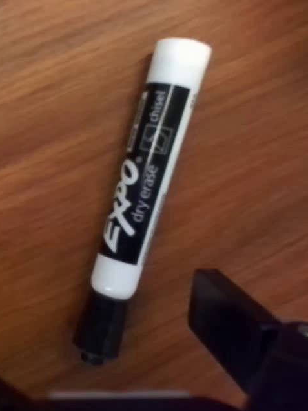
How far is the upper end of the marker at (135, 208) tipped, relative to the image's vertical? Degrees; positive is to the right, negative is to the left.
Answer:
16
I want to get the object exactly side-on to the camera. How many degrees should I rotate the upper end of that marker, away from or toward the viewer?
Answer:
turn it away from the viewer by 5 degrees
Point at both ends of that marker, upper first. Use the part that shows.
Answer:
(182, 38) and (91, 363)
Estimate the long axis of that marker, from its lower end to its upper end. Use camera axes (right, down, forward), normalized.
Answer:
(0.25, -0.97, -0.07)
